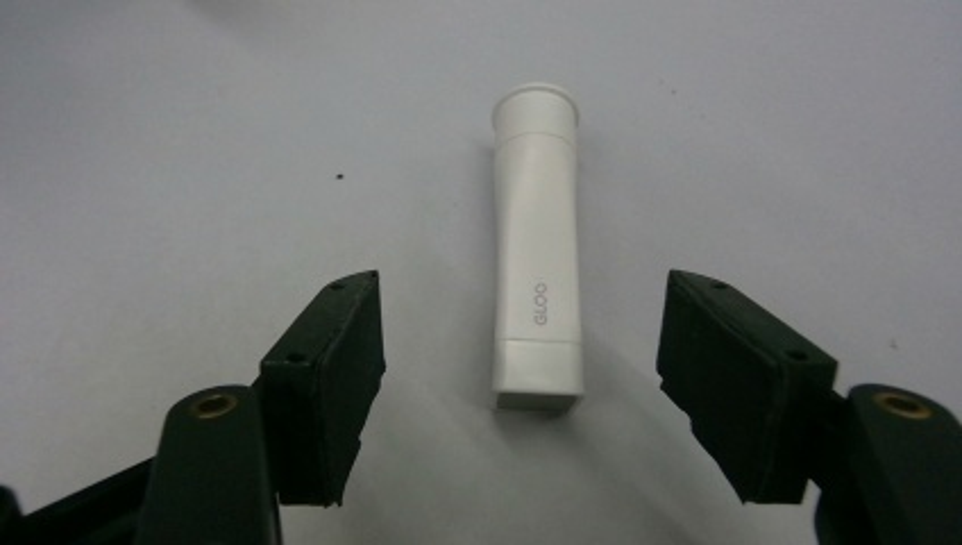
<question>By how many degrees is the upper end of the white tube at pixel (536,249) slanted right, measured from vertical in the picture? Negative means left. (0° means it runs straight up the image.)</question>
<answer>-1</answer>
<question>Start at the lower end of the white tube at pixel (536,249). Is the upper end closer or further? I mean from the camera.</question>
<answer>Further.</answer>
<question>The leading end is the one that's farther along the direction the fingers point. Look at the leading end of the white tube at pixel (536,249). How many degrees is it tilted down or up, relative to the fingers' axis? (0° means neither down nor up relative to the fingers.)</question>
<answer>44° up.</answer>
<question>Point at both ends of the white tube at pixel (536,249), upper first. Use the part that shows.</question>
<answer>(533,84) and (539,409)</answer>
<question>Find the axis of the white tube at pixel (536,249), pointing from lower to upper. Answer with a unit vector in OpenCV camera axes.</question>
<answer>(0.04, -0.89, 0.46)</answer>
